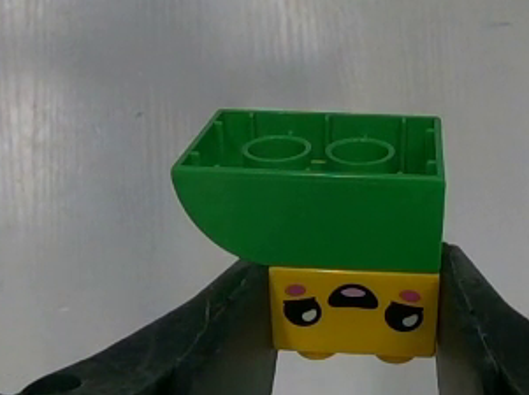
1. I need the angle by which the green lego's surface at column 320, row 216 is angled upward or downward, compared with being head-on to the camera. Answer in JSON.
{"direction": "down", "degrees": 30}
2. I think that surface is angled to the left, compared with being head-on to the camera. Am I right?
Yes.
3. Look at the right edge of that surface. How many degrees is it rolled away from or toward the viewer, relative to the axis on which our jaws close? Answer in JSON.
{"direction": "toward", "degrees": 3}
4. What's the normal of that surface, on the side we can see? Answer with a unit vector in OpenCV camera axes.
[-0.21, 0.46, -0.86]
